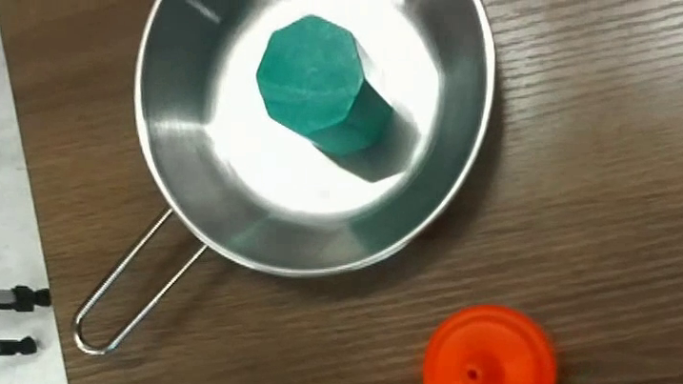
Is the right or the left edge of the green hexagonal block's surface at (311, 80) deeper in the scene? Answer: The left edge.
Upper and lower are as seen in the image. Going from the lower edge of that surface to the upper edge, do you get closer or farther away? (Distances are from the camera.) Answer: Farther away.
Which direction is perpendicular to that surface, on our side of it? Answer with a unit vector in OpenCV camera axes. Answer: x=-0.30, y=-0.11, z=-0.95
